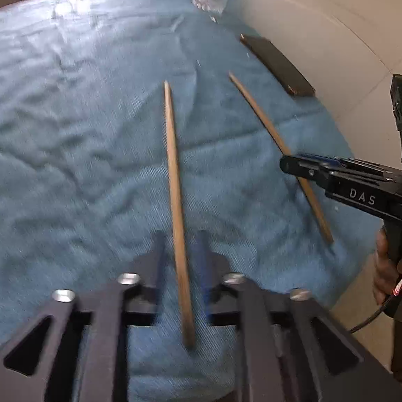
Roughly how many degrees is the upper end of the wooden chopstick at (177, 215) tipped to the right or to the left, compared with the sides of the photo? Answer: To the left by 5 deg.
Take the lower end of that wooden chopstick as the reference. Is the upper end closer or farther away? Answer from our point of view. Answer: Farther away.
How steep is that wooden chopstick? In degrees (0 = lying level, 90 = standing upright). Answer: 1 deg.
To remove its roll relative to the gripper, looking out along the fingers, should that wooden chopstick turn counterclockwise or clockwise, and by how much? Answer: Turn it clockwise by 7 deg.
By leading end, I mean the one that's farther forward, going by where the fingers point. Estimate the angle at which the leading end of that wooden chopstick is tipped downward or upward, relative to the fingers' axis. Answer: Upward by 50 deg.
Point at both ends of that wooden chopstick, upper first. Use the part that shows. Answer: (166, 81) and (189, 349)
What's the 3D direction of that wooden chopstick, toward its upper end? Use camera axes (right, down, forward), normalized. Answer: x=-0.12, y=-0.94, z=0.33
